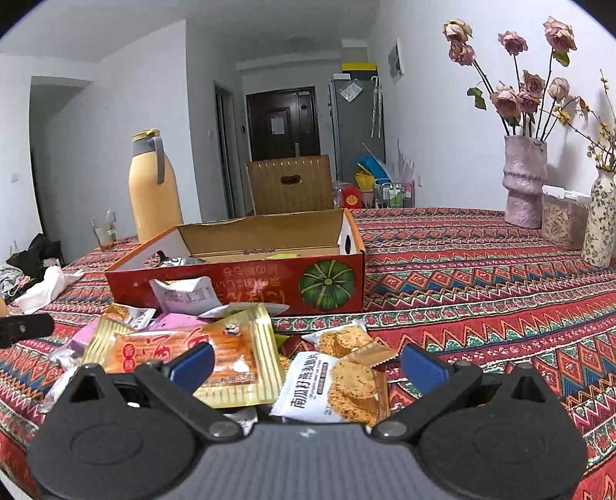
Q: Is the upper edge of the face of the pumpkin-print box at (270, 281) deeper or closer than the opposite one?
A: Closer.
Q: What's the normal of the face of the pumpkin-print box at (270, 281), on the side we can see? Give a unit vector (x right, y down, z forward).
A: (-0.04, 0.37, -0.93)
